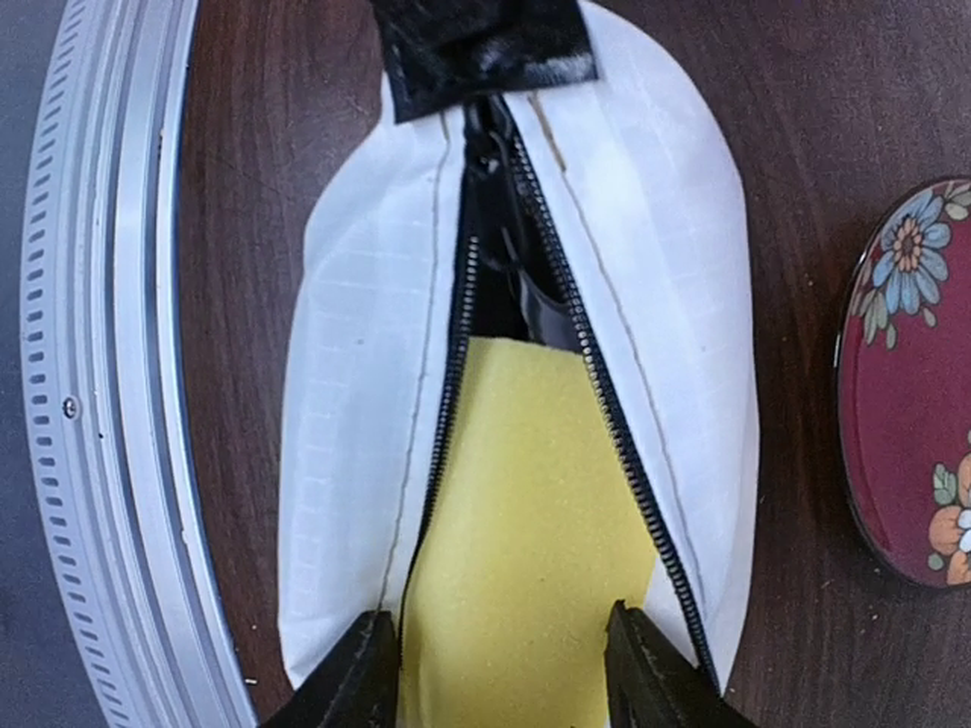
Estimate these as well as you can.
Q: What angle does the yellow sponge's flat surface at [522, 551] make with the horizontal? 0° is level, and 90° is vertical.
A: 10 degrees
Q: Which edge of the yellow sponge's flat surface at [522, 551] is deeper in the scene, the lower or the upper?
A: lower
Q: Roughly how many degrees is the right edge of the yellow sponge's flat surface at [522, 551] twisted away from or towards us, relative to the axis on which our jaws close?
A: away by 3 degrees
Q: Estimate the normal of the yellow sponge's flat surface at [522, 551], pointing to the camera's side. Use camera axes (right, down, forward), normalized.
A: x=0.03, y=0.08, z=-1.00
